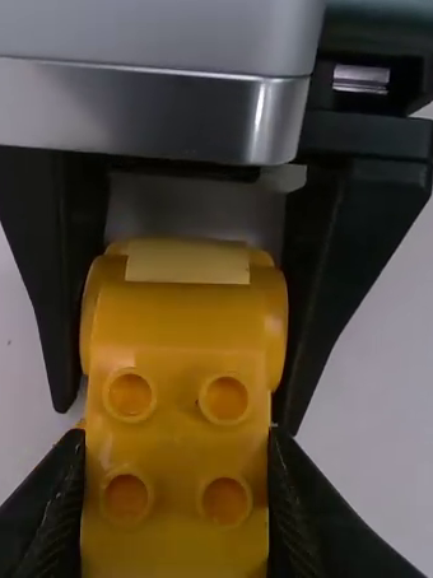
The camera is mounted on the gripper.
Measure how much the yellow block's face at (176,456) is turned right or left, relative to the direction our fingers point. 3° left
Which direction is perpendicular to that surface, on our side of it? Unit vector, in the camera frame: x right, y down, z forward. x=0.05, y=-0.18, z=-0.98
